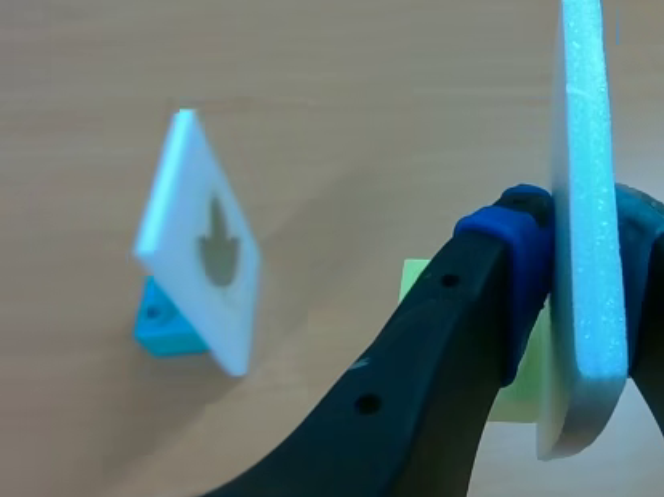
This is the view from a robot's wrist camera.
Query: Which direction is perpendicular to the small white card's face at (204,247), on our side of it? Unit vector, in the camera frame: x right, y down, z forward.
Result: [0.98, -0.07, -0.18]
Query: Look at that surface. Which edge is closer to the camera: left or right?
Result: left
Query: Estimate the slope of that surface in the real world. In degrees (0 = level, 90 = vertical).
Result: 87°
